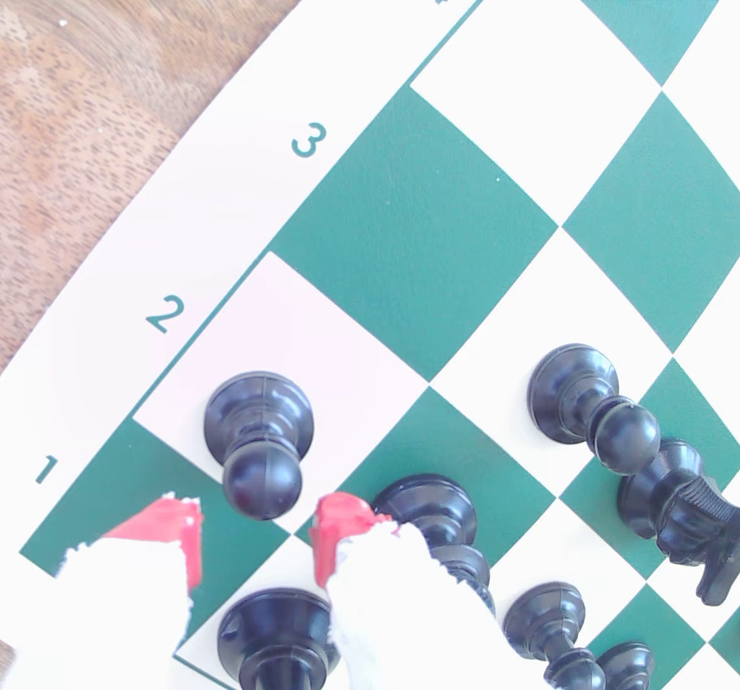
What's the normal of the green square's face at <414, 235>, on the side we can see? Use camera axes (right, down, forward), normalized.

[0.16, 0.25, -0.95]

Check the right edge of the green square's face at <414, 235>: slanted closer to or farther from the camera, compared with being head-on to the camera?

Farther from the camera

